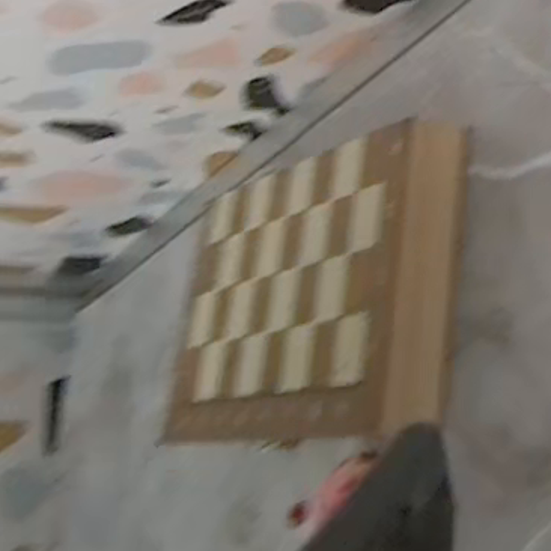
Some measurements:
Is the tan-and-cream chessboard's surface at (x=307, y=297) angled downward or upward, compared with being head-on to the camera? up
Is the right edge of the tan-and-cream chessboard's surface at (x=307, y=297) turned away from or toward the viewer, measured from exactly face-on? toward
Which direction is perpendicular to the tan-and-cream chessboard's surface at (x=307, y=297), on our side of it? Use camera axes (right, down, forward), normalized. x=-0.92, y=-0.13, z=-0.37
